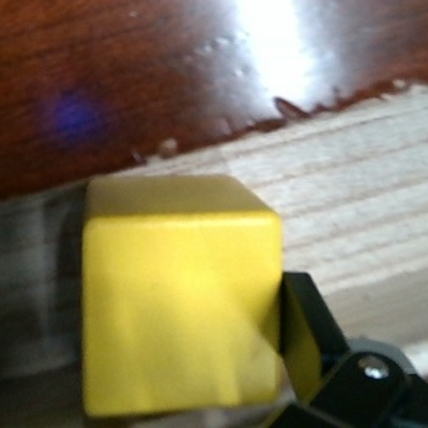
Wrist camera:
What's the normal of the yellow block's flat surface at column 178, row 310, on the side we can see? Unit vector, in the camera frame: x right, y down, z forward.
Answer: [0.21, 0.23, -0.95]
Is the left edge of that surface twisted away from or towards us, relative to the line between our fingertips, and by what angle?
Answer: 6 degrees towards us.
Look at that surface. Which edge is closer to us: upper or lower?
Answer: The upper edge.
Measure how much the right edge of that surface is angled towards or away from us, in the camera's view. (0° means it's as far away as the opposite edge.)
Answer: 9 degrees away from us.
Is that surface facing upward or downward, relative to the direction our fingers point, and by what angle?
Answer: 7 degrees upward.
